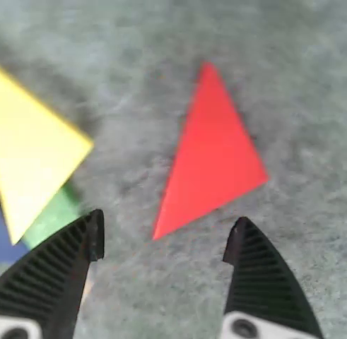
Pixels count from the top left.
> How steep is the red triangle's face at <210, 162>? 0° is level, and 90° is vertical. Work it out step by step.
Normal (right, down, forward): x=0.09, y=0.27, z=-0.96
Up: x=0.11, y=0.29, z=-0.95
Result: 2 deg
